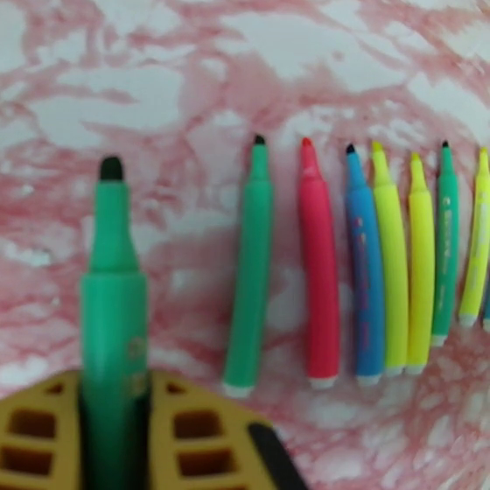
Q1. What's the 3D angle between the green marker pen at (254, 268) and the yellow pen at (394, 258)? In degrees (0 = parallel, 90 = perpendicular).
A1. 7°

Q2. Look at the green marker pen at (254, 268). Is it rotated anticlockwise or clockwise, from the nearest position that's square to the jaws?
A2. clockwise

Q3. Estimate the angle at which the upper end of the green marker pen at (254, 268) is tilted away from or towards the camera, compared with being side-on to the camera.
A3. 7° away

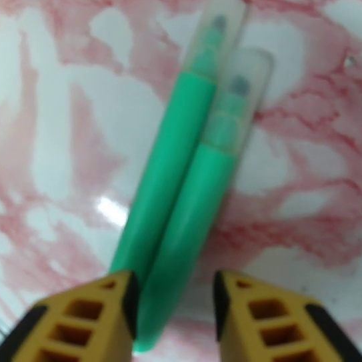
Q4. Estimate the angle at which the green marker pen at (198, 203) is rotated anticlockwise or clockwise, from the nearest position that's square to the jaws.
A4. 23° clockwise

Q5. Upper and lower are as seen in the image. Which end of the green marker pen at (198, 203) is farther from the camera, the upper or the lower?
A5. lower

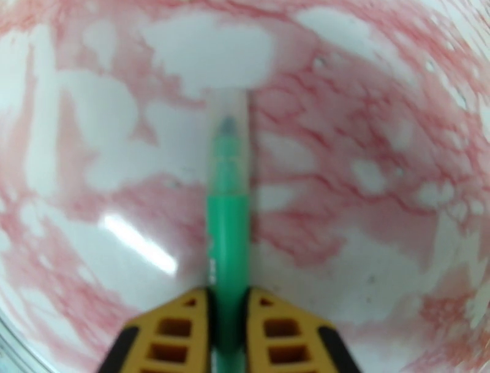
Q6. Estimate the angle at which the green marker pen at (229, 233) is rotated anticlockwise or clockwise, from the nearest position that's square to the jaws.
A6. 1° clockwise

